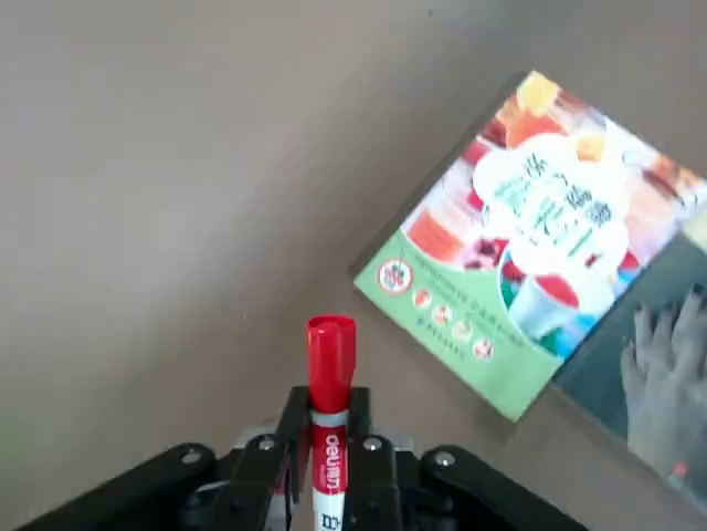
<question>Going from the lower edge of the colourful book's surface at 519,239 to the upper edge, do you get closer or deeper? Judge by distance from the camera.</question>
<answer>Deeper.</answer>
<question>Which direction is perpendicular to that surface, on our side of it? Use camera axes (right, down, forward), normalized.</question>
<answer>[-0.14, -0.12, -0.98]</answer>
